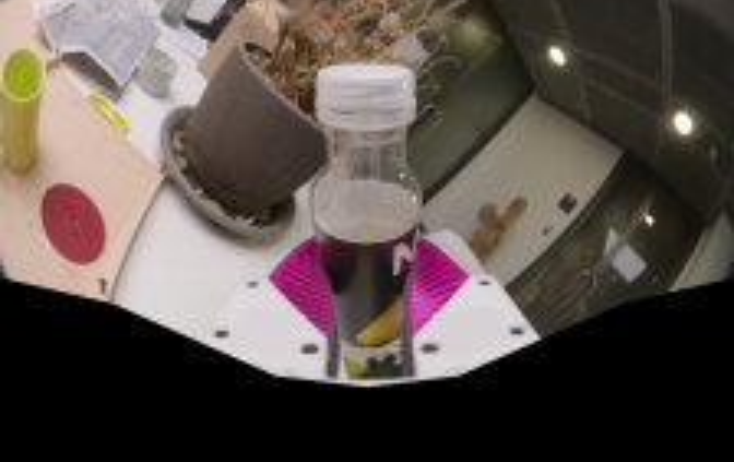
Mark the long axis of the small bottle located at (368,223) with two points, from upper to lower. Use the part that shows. (368,63) and (369,376)
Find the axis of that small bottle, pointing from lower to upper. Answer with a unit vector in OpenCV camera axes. [0.00, -0.84, -0.55]
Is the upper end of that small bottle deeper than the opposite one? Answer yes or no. no
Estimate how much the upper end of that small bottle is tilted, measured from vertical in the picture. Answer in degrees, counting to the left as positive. 0
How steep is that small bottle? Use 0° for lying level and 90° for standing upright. 44°
